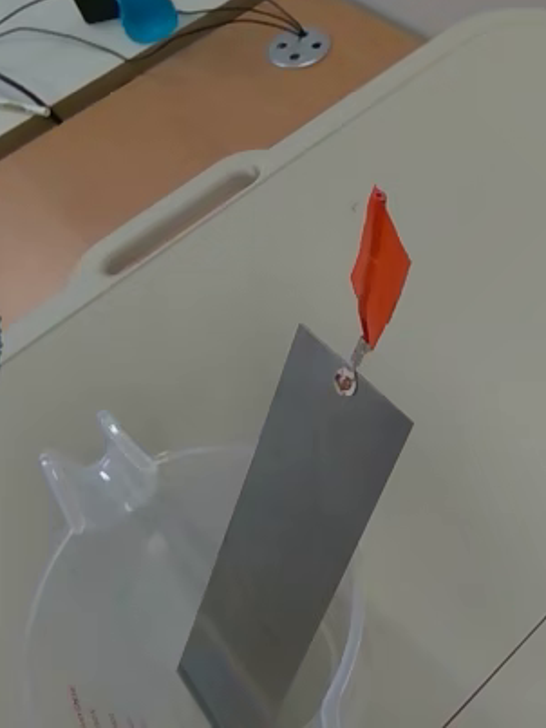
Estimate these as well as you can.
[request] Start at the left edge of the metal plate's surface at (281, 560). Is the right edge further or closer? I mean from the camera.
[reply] Closer
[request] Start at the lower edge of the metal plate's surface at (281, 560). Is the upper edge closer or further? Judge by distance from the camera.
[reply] Closer
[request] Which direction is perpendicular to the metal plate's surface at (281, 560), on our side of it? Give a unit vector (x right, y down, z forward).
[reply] [-0.74, 0.16, -0.65]
